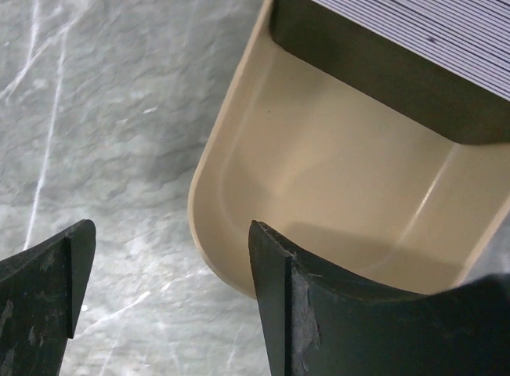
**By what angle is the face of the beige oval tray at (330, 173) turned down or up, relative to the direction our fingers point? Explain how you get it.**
Normal (right, down, forward): [-0.01, 0.17, -0.99]
Fingers: [-0.13, -0.77, 0.63]
Result: 40° up

